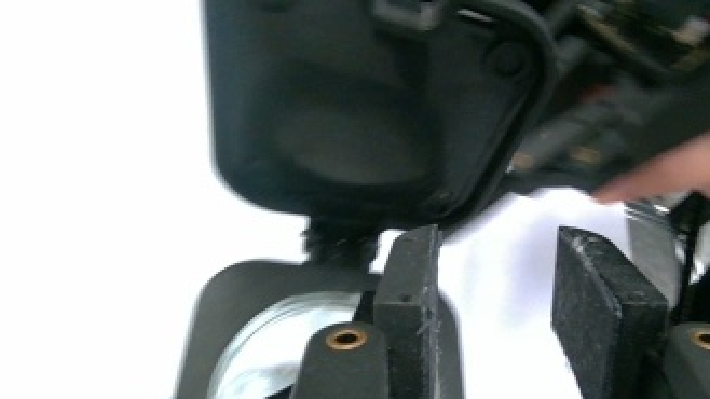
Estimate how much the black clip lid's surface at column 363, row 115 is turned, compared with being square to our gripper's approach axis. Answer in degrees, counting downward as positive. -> 37
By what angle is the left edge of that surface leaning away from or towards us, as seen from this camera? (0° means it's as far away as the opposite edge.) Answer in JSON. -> {"direction": "away", "degrees": 3}
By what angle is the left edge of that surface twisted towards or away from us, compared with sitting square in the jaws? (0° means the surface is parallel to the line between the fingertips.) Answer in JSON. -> {"direction": "towards", "degrees": 5}
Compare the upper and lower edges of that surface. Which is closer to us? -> the upper edge
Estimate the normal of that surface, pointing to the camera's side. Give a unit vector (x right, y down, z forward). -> x=-0.04, y=0.73, z=-0.68
